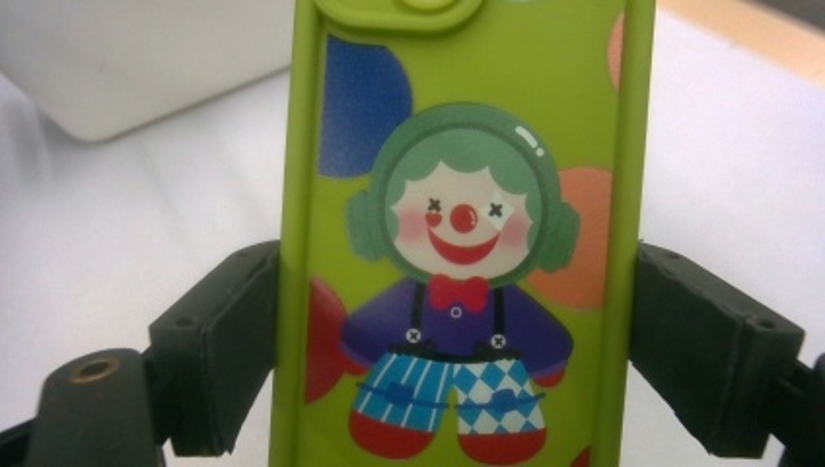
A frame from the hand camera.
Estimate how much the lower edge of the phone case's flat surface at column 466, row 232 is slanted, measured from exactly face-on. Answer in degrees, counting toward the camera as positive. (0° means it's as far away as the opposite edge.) -1
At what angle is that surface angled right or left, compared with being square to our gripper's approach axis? left by 2°
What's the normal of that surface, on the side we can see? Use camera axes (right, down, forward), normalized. [-0.02, 0.03, -1.00]
